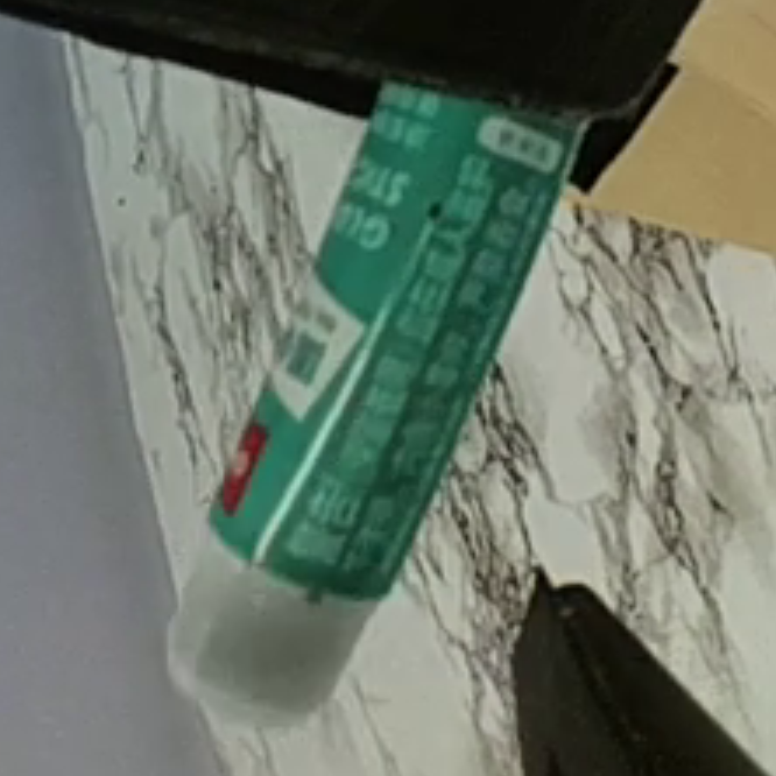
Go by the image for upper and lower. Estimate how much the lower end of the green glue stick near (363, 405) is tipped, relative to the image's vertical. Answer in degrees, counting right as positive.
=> -23
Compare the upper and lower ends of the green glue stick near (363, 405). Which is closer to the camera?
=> The upper end
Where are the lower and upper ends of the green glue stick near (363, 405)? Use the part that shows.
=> (221, 715) and (491, 89)
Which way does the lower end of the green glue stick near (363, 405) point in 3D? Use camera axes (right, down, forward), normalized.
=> [-0.38, 0.90, 0.20]
